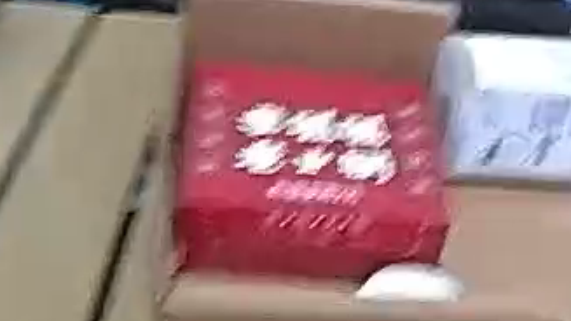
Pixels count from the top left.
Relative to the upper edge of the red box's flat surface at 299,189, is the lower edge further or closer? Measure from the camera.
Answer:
Closer
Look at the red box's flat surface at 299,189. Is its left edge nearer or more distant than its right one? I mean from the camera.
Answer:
Nearer
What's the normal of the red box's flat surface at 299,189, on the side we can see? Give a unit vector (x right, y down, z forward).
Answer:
(0.14, -0.82, -0.55)
